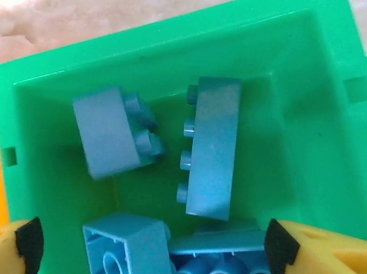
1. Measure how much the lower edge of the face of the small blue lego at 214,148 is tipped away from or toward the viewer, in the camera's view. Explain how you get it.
Normal (right, down, forward): [-0.13, -0.08, -0.99]
Result: toward by 2°
